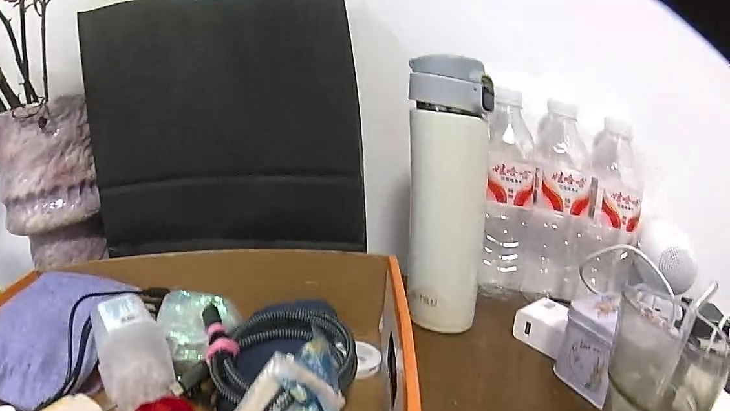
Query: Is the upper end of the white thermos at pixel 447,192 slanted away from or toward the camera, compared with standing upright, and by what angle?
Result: 1° away from the camera.
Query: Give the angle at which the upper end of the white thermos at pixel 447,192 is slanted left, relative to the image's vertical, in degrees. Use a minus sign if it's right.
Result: -2
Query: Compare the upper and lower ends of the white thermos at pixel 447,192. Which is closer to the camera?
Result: The upper end.
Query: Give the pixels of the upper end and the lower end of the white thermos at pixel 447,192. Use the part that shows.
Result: 445,53 and 436,333
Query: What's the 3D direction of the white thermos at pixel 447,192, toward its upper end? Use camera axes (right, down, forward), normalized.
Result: [0.02, -0.98, -0.20]
